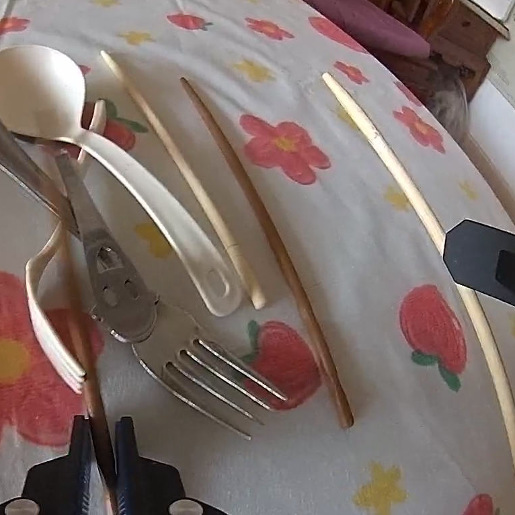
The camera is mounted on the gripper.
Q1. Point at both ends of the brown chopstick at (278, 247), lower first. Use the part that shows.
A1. (348, 428) and (182, 78)

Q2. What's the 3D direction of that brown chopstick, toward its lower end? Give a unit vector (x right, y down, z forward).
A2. x=0.36, y=0.83, z=-0.43

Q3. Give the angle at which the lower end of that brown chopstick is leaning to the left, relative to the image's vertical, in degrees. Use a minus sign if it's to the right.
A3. -25

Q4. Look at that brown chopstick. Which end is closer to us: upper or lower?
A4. lower

